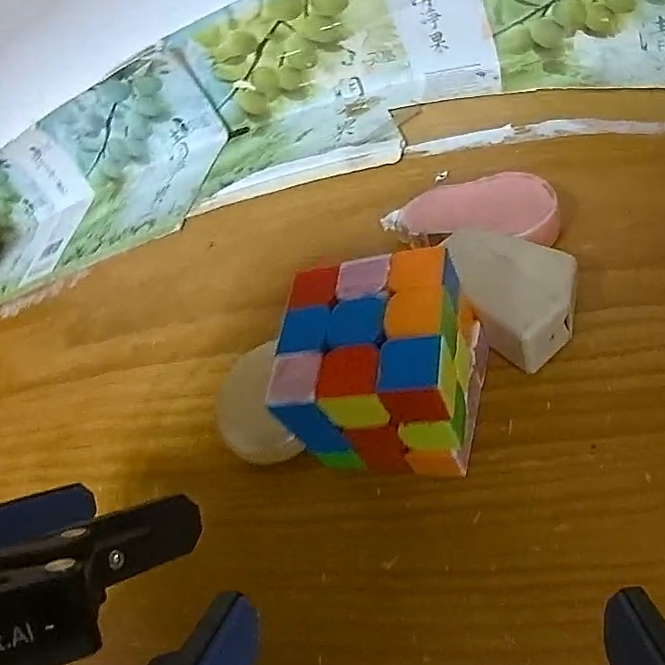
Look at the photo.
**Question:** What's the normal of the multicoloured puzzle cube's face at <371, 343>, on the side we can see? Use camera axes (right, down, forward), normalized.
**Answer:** [-0.40, -0.58, -0.71]

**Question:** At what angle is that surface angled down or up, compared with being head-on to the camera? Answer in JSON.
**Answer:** {"direction": "up", "degrees": 37}

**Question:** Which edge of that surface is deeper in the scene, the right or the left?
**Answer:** the left edge

